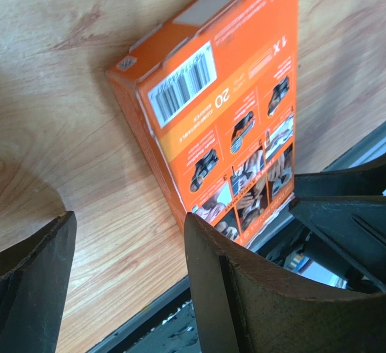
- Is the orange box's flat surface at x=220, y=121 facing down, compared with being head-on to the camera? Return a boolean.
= true
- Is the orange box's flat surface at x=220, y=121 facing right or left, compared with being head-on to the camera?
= right
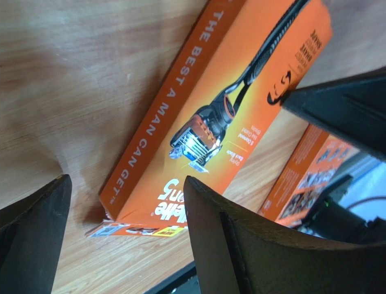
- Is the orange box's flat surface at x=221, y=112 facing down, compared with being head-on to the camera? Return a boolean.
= true
